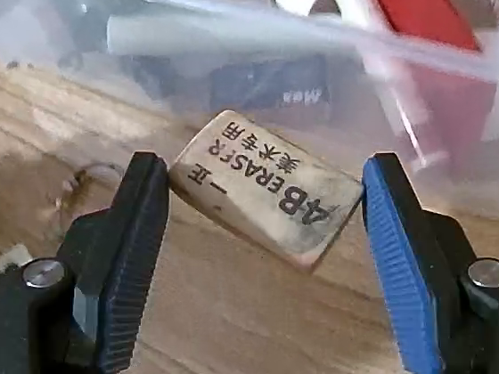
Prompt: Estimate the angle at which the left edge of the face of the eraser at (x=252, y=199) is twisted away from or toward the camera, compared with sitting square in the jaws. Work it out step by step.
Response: Normal (right, down, forward): [-0.07, -0.38, -0.92]
Line between the fingertips: [1.00, 0.00, -0.02]
Result: 3° away from the camera

